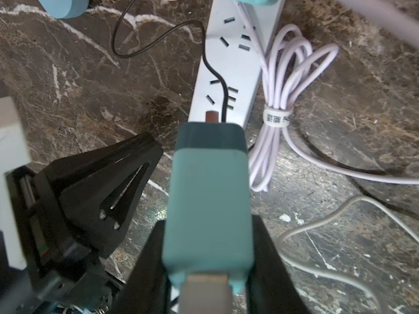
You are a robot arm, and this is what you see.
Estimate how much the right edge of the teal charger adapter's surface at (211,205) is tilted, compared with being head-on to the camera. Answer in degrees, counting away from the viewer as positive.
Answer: 0
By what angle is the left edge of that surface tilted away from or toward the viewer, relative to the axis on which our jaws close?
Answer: 1 degree away from the viewer.
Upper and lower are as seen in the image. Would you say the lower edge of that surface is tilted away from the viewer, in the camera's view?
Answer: No.
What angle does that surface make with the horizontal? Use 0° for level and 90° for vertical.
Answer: 60 degrees.
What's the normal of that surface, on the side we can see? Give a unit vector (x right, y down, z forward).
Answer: x=-0.01, y=-0.43, z=-0.90
